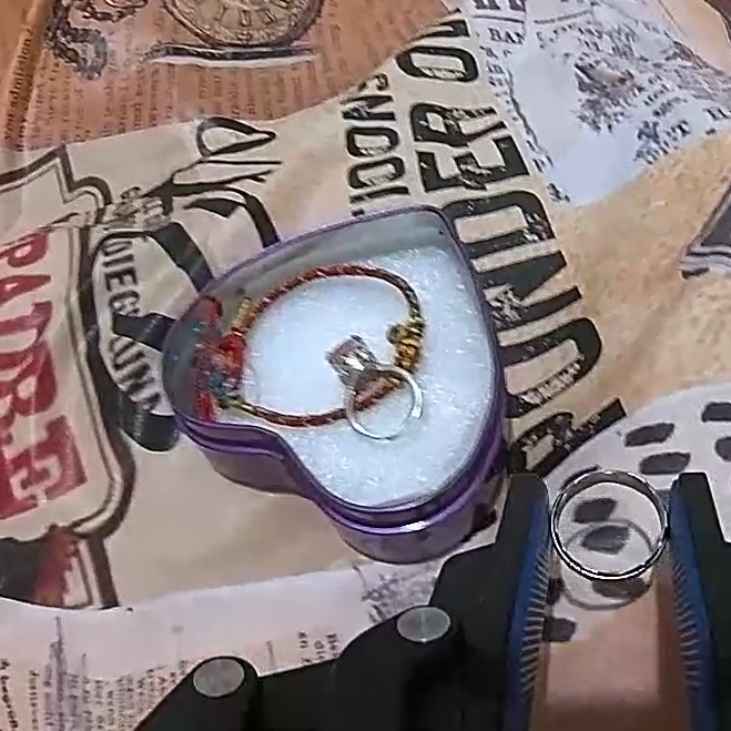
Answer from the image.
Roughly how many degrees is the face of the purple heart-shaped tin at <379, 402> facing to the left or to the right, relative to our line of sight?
to the left by 16°
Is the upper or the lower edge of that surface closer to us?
the lower edge
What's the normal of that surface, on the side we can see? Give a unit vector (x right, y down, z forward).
[-0.24, -0.60, -0.76]
